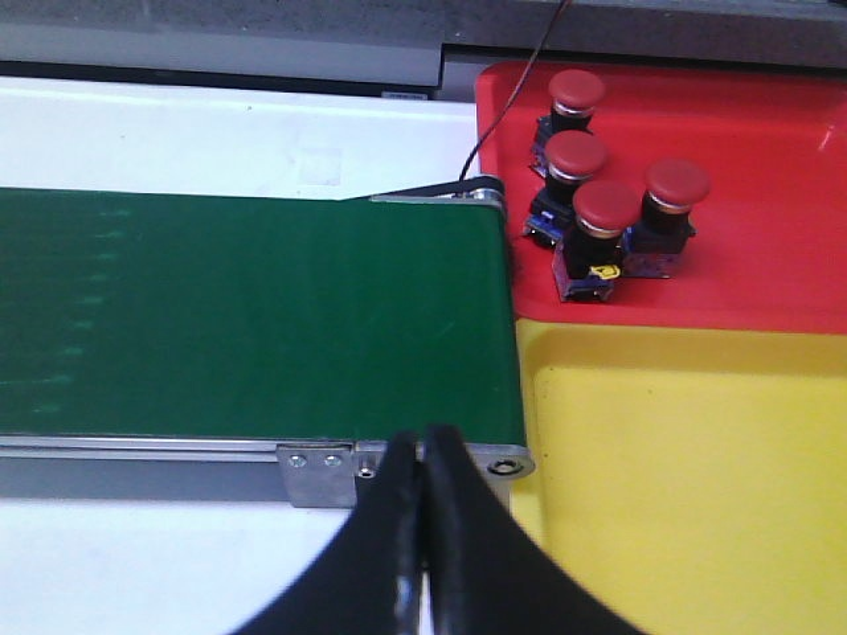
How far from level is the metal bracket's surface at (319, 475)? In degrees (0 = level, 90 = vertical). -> 89°
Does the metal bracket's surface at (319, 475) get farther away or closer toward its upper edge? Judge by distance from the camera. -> closer
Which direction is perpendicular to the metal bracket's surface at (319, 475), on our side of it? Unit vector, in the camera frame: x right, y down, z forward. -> (-0.02, 0.80, -0.60)
